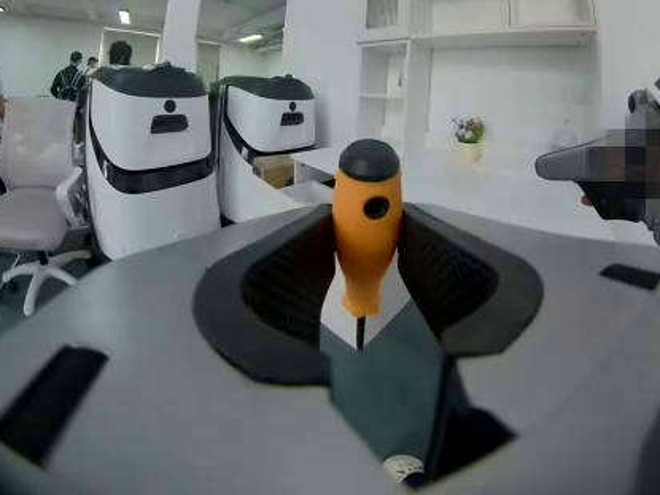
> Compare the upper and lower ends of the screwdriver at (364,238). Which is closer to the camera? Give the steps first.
Ends: upper (370,139); lower (356,349)
Axis, lower to upper (right, down, forward): [-0.03, -0.64, -0.77]
Result: upper
